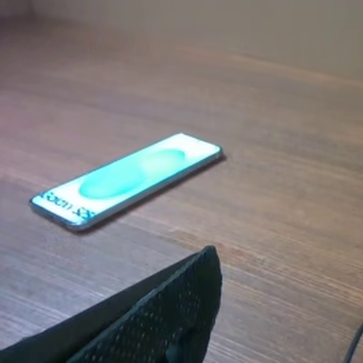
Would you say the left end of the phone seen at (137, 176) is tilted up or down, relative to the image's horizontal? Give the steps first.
Ends: left (41, 223); right (215, 138)
Result: down
